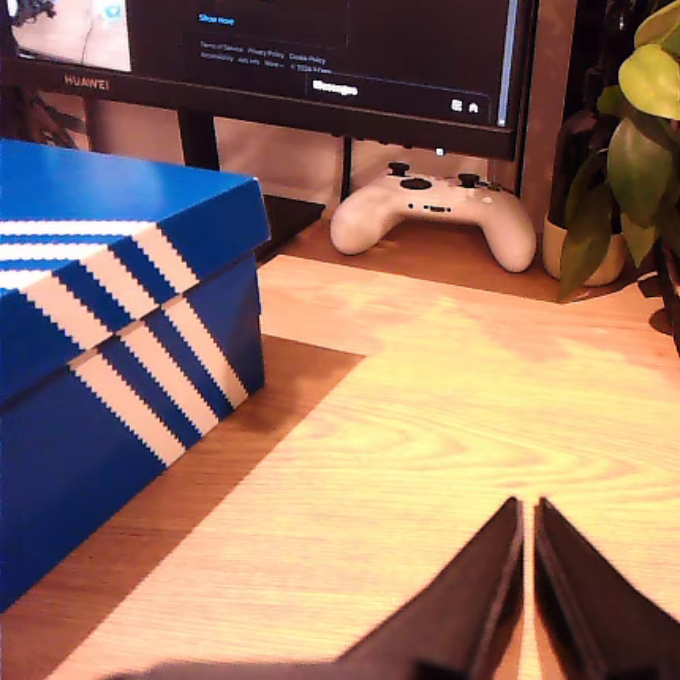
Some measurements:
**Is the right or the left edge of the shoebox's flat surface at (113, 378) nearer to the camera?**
left

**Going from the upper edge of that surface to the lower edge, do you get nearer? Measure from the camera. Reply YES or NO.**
NO

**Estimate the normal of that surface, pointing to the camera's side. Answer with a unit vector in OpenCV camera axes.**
x=0.89, y=0.26, z=-0.38

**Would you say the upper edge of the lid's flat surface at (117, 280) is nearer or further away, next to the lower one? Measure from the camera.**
nearer

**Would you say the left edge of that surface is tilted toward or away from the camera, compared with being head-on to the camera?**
toward

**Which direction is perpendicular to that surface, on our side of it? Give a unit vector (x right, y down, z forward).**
x=0.89, y=0.15, z=-0.44

